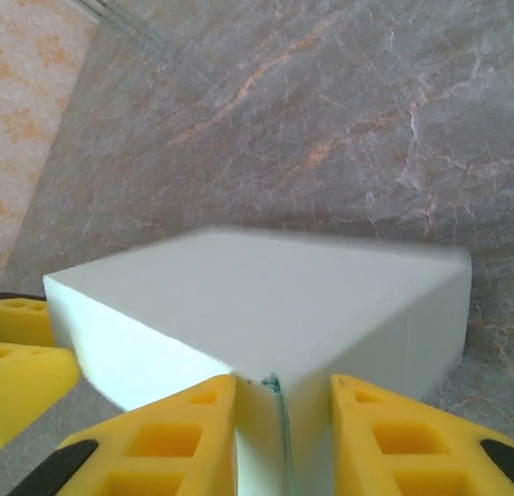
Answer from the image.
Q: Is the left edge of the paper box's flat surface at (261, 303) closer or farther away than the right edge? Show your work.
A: Normal (right, down, forward): (-0.12, -0.96, -0.26)
Result: Farther away.
